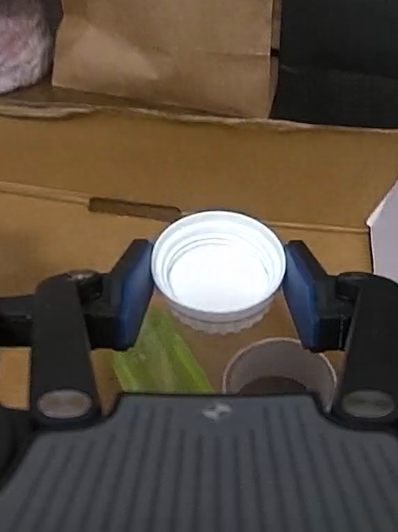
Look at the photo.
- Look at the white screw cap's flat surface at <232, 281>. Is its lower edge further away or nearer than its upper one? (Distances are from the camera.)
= nearer
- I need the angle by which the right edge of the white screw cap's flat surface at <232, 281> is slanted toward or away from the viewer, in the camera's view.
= 2 degrees toward the viewer
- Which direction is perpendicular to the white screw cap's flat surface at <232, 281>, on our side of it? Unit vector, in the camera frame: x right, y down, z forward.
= x=-0.08, y=-0.55, z=-0.83
